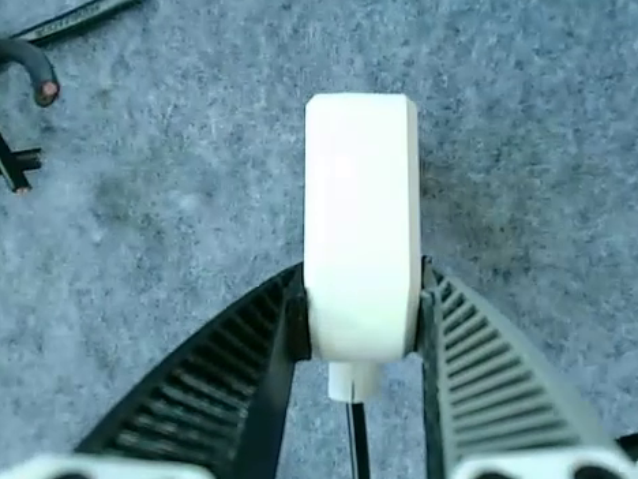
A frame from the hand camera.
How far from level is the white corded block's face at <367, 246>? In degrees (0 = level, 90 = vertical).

18°.

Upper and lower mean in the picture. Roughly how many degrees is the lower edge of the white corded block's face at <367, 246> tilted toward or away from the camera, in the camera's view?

3° away.

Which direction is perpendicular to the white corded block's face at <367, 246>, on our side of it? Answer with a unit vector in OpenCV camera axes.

[-0.17, 0.03, -0.98]

